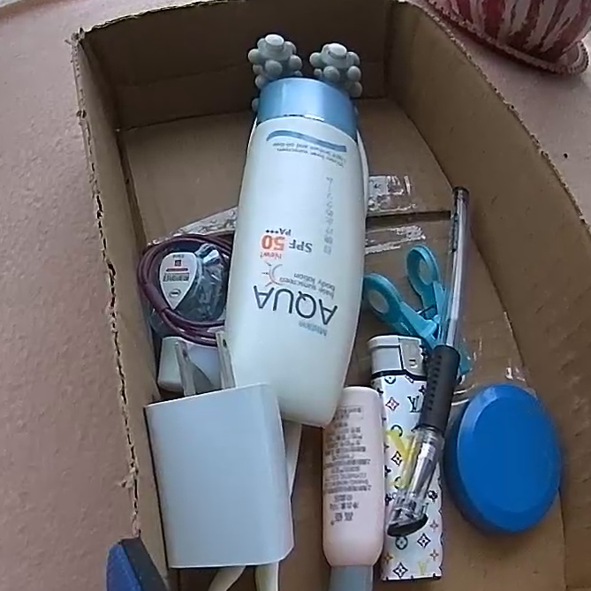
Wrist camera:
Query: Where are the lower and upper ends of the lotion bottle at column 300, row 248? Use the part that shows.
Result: column 277, row 418 and column 303, row 77
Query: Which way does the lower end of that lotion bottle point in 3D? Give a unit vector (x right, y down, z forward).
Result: [-0.12, 0.87, -0.49]
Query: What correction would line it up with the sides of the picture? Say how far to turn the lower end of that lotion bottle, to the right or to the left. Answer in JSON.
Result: {"turn": "right", "degrees": 4}
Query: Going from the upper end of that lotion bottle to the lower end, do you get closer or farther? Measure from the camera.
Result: Closer.
